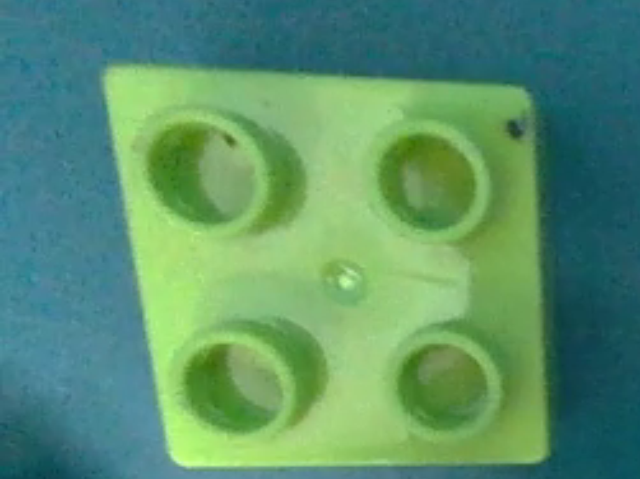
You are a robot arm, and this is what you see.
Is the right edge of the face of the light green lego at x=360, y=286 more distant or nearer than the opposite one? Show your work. Normal (right, down, forward): x=-0.25, y=0.07, z=-0.97
Result: nearer
